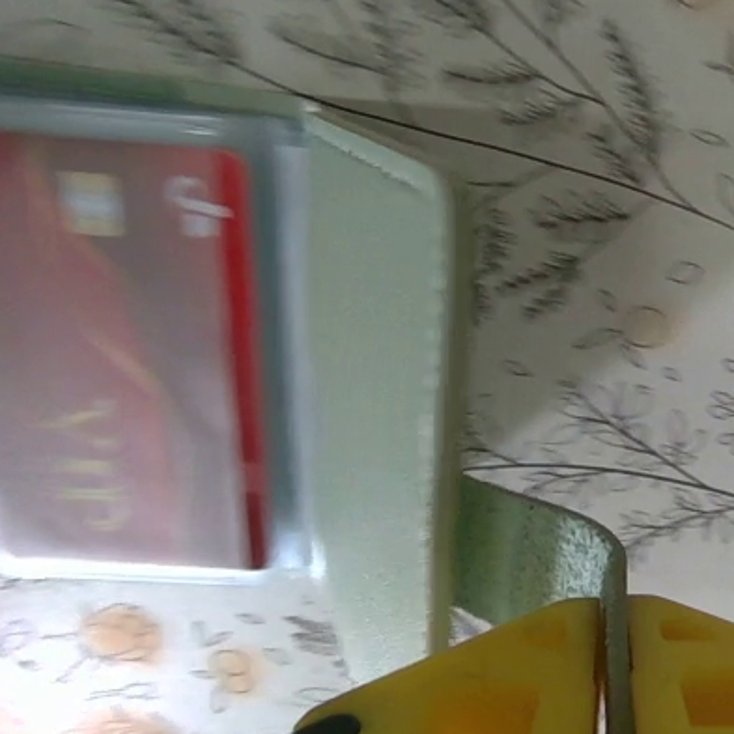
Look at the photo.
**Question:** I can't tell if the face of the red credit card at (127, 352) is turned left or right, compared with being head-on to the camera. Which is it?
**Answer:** Left

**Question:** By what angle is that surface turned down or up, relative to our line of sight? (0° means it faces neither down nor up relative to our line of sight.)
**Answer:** Down by 24°

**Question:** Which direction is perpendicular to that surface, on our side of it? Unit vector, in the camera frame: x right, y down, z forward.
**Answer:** [-0.22, 0.38, -0.90]

